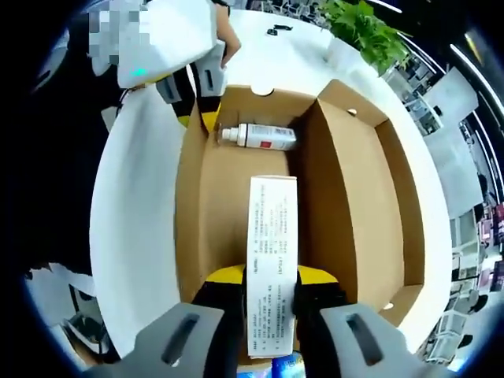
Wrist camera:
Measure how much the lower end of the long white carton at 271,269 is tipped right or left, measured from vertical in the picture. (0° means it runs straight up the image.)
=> left by 2 degrees
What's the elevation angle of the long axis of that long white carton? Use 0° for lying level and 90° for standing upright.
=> 1 degree
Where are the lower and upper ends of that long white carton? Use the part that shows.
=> 268,358 and 272,176
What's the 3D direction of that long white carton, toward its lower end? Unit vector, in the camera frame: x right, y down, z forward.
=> (-0.05, 0.95, -0.32)
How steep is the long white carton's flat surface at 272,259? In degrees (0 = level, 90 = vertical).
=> 12 degrees
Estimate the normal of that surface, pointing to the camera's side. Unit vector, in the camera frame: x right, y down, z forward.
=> (-0.06, -0.32, -0.94)
